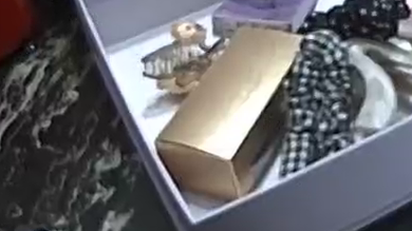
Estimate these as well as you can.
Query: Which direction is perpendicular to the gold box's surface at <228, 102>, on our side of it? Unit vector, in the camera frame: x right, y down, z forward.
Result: [-0.19, -0.69, -0.70]
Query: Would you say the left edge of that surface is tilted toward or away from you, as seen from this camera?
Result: Away from me.
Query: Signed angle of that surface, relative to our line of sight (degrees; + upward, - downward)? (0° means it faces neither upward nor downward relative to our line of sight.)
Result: 45
